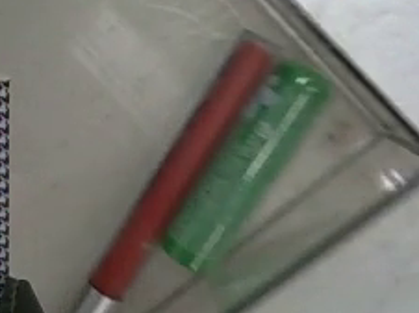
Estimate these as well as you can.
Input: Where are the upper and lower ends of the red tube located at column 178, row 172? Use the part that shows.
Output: column 261, row 46 and column 99, row 292
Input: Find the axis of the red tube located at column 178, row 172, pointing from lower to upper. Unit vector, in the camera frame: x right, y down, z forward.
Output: (0.53, -0.83, -0.15)
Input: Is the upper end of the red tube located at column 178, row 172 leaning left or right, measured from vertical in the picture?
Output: Right.
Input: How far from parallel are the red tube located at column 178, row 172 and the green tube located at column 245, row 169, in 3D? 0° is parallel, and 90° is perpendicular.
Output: 2°.
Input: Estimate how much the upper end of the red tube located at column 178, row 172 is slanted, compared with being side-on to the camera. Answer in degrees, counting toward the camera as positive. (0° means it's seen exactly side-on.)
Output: 12
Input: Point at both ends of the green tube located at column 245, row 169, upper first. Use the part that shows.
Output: column 309, row 68 and column 183, row 265
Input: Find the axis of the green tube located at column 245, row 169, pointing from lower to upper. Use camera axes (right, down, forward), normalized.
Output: (0.50, -0.85, -0.18)
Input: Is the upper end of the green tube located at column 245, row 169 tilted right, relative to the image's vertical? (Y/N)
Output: Y
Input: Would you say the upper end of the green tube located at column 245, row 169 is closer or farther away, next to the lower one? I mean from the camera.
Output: Closer.
